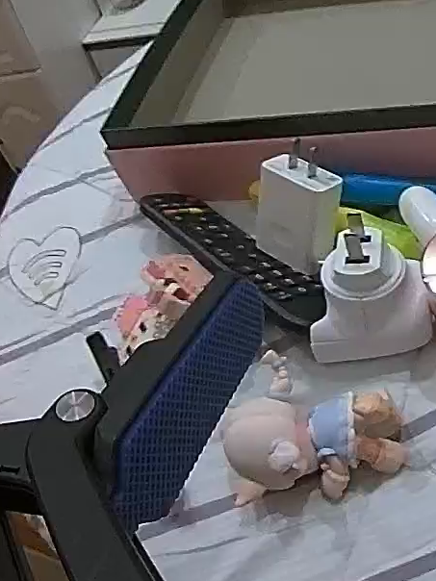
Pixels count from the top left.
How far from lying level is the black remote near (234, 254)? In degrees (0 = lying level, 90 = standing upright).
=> 0 degrees
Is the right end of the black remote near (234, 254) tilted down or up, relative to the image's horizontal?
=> down
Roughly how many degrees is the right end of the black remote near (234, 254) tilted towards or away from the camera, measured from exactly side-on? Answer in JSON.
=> {"direction": "towards", "degrees": 42}
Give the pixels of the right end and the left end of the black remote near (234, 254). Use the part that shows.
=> (324, 314) and (148, 188)
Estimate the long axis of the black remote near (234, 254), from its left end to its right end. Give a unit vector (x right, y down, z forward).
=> (0.61, 0.46, -0.64)
